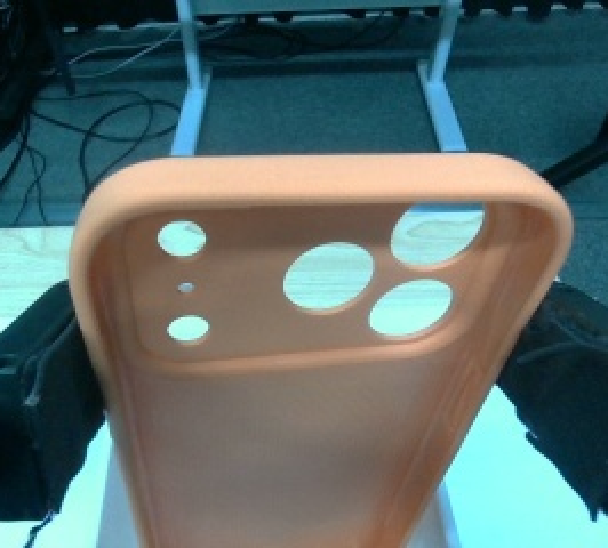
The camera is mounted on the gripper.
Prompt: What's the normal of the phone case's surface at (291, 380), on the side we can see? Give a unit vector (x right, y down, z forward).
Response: x=0.17, y=0.55, z=-0.81

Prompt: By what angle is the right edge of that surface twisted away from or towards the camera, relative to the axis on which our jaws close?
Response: away by 5 degrees

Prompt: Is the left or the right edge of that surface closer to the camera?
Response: left

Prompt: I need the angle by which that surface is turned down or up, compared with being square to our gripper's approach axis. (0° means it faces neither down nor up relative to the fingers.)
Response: down by 16 degrees

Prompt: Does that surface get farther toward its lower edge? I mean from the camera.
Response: yes

